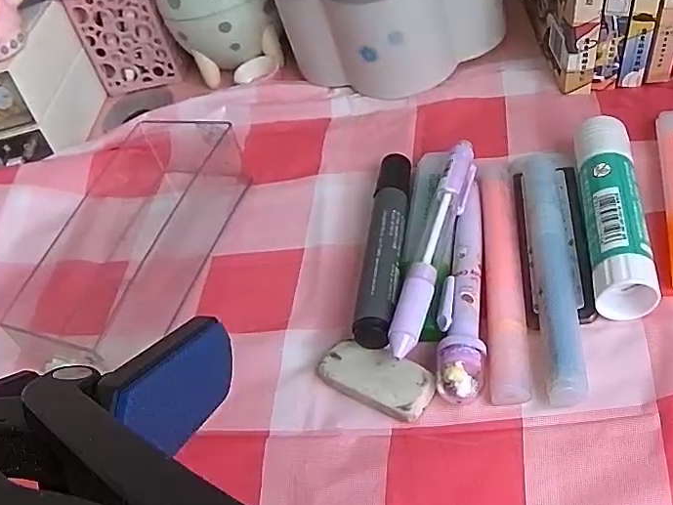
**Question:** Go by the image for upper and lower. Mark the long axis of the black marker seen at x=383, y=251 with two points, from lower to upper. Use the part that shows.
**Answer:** x=368, y=348 and x=399, y=154

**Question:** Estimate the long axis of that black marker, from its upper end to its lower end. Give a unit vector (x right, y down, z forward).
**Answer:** (-0.16, 0.70, -0.70)

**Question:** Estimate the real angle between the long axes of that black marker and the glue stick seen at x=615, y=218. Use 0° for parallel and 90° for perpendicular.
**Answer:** 7°

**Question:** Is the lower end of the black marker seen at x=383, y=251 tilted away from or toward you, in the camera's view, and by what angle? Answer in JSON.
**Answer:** {"direction": "toward", "degrees": 46}

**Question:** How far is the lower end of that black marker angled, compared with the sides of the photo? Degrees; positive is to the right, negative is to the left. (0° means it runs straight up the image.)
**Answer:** -9

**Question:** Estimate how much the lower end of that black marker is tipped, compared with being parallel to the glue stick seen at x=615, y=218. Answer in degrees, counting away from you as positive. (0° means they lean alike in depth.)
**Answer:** -6

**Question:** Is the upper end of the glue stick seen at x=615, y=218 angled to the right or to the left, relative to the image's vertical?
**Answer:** left

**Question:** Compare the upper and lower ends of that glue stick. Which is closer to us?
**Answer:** lower

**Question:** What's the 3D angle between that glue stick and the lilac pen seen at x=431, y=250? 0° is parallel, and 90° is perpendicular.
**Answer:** 14°

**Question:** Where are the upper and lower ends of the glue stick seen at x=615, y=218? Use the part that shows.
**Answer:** x=595, y=117 and x=633, y=320

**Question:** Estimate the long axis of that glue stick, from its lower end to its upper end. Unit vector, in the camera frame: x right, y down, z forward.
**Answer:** (0.12, -0.78, 0.62)

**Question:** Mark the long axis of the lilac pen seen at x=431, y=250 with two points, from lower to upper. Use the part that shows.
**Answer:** x=392, y=356 and x=470, y=143

